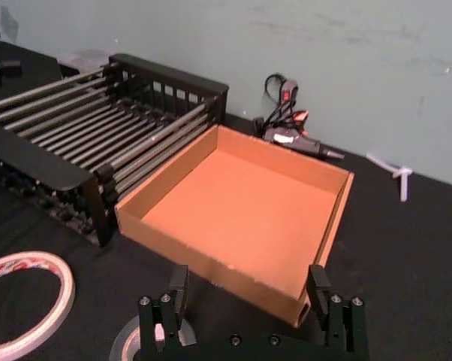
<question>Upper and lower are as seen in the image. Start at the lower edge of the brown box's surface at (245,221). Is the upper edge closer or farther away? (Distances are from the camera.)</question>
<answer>Farther away.</answer>
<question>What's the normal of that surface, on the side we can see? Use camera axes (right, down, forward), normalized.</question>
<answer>x=0.07, y=-0.77, z=-0.64</answer>
